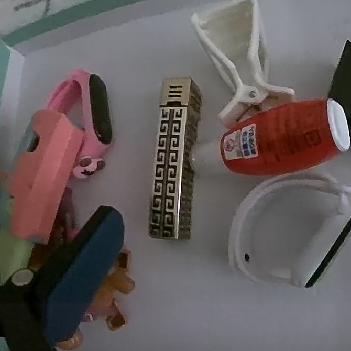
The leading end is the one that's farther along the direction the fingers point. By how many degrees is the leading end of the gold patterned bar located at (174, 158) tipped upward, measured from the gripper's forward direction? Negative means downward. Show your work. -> Ends: upper (183, 76); lower (169, 239)
Axis, lower to upper (right, down, forward): x=0.09, y=-0.99, z=0.11
Fingers: x=0.22, y=-0.43, z=0.87
Result: 57
